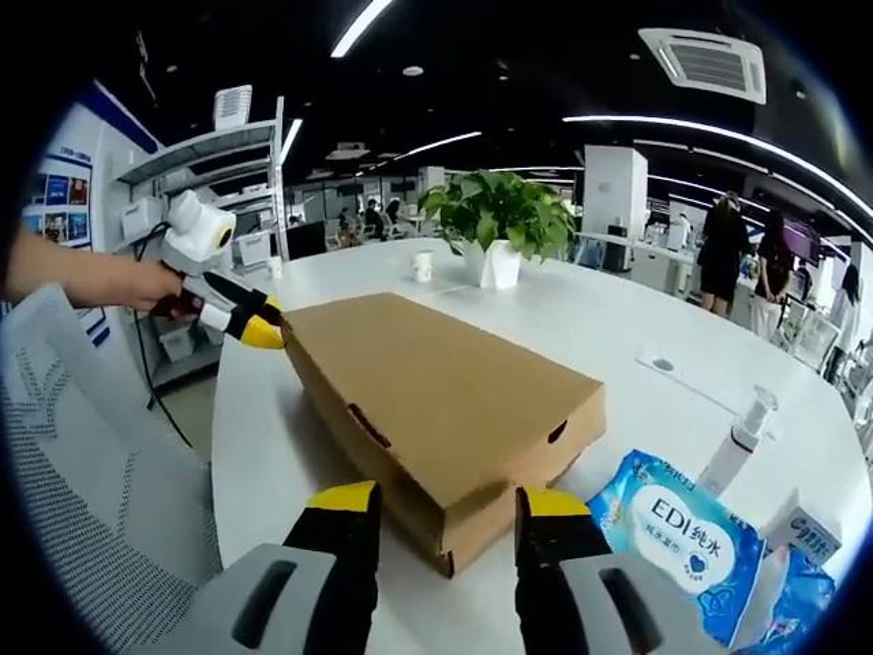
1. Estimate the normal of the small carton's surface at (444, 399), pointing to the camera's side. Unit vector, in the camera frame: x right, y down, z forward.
(-0.01, -0.92, -0.40)
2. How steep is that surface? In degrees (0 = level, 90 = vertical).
1 deg
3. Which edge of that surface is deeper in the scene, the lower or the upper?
upper
